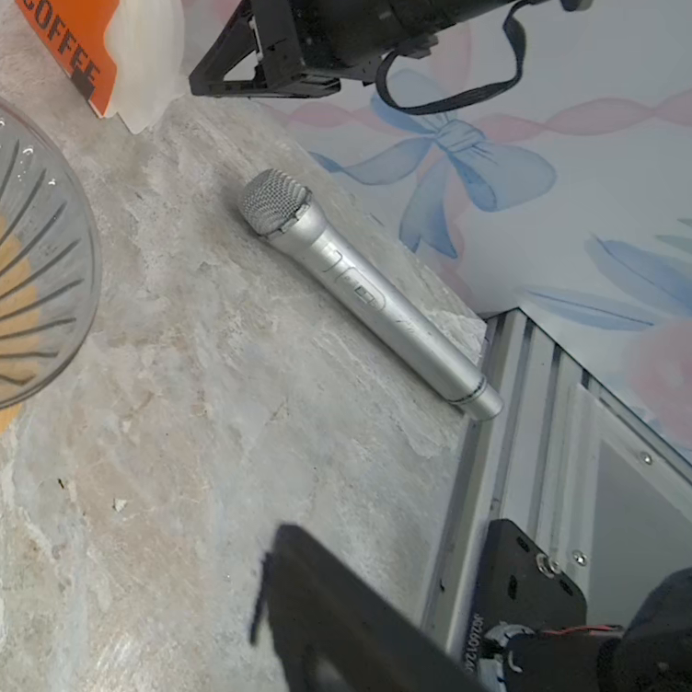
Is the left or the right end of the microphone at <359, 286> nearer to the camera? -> Left
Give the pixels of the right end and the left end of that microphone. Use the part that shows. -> <493, 415> and <249, 181>
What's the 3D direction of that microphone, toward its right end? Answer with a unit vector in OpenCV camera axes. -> x=0.61, y=0.62, z=0.49
